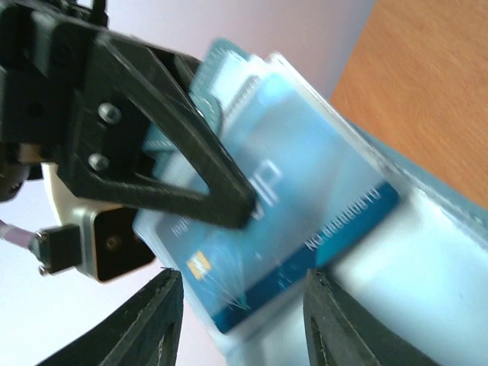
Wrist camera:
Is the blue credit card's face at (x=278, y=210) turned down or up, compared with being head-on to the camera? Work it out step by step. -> Normal (right, down, forward): x=-0.56, y=0.11, z=-0.82
Result: Down
